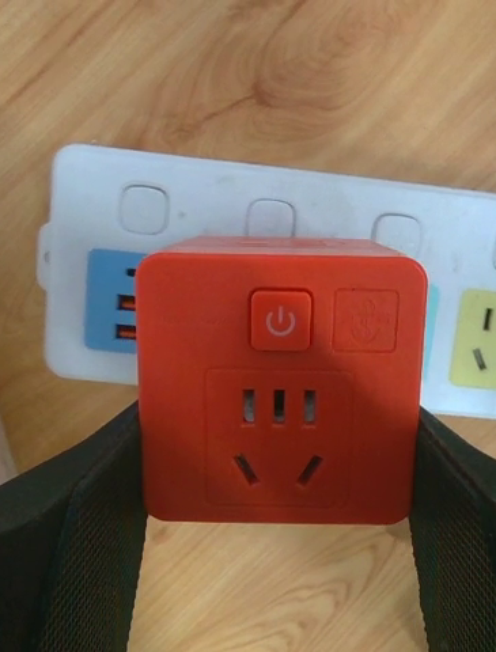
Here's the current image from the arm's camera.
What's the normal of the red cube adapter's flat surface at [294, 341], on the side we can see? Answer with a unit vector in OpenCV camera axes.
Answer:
x=-0.05, y=0.19, z=-0.98
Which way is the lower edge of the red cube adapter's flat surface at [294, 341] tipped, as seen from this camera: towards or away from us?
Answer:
Away
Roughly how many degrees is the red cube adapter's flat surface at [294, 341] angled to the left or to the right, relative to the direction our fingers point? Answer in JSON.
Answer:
{"direction": "right", "degrees": 1}
